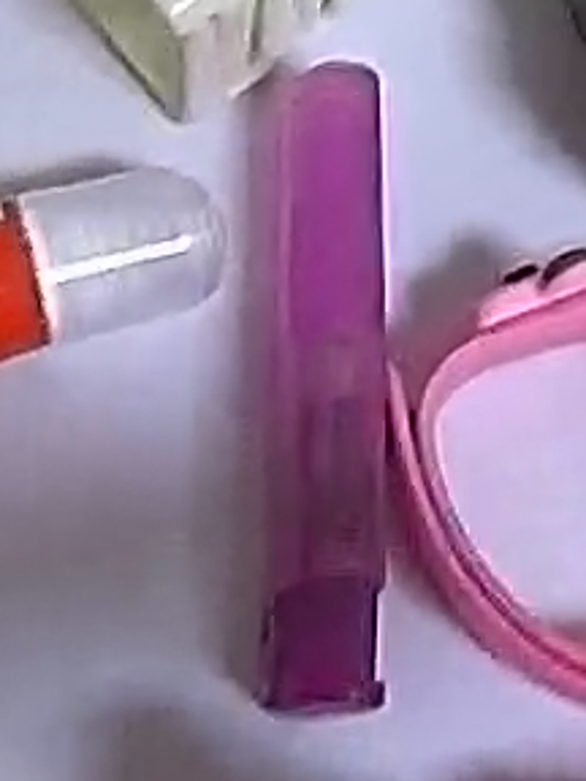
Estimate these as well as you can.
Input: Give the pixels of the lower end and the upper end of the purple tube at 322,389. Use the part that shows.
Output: 322,714 and 315,64
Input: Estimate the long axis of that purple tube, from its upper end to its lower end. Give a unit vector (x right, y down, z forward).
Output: [0.01, 0.93, -0.37]
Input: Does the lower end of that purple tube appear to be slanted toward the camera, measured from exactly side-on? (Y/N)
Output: Y
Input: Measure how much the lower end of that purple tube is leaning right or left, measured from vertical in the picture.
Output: Right by 1 deg.
